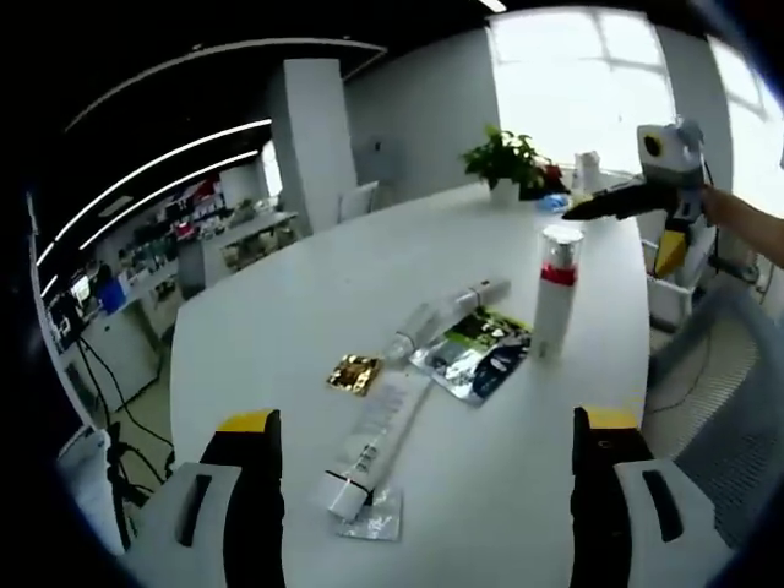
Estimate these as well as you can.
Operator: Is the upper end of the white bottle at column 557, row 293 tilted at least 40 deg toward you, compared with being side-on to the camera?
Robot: no
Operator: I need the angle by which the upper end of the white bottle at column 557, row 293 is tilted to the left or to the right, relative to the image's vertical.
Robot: to the right by 9 deg
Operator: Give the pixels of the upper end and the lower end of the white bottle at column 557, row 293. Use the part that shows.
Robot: column 565, row 226 and column 543, row 359
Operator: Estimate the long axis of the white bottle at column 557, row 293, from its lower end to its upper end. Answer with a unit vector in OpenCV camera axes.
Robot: (-0.13, -0.89, -0.43)
